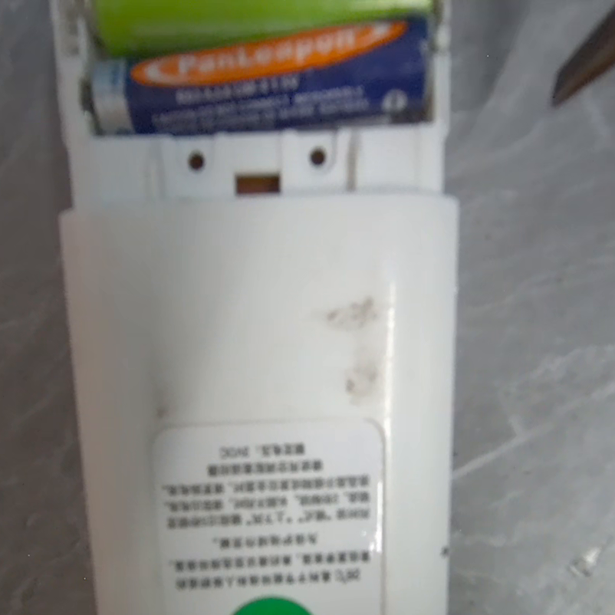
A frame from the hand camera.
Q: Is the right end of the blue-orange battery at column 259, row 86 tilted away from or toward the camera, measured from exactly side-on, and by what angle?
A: Toward by 3°.
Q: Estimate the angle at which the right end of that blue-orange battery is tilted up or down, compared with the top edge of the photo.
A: Up by 7°.
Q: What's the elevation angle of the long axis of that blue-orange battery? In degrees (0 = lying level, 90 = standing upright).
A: 11°.
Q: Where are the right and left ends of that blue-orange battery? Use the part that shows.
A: column 428, row 66 and column 93, row 107
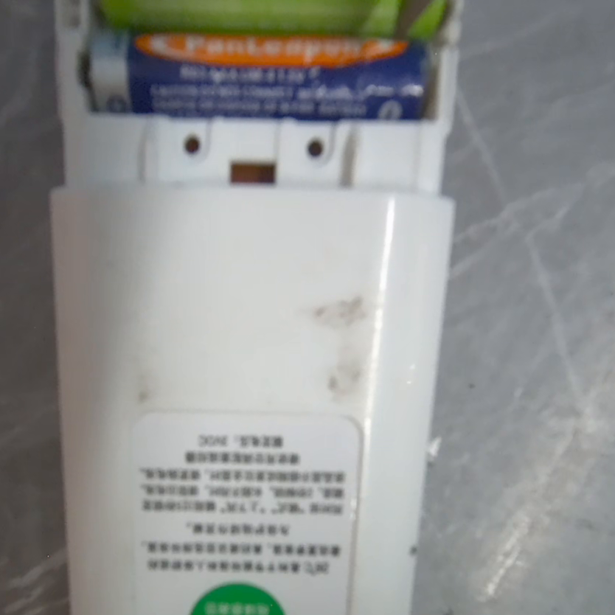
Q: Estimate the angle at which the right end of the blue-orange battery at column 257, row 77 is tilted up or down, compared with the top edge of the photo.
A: Down by 2°.
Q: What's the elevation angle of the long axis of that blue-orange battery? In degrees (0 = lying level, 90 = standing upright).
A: 7°.
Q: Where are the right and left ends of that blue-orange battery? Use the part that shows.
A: column 428, row 82 and column 89, row 73
